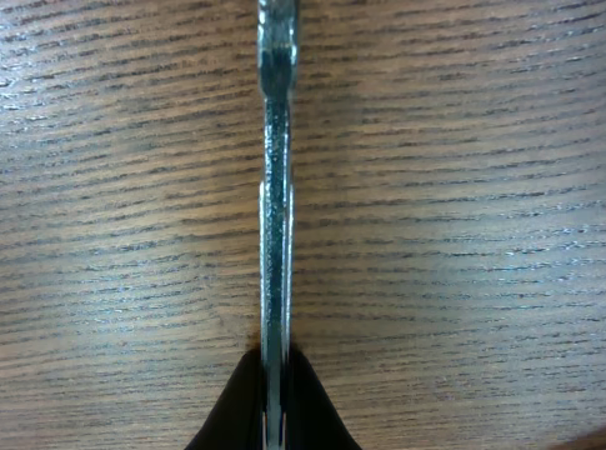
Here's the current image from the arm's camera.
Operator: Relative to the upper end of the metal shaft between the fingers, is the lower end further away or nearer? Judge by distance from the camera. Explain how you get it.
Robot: Ends: lower (275, 449); upper (276, 0)
Axis, upper to lower (right, down, forward): x=-0.03, y=0.90, z=0.43
Result: Further away
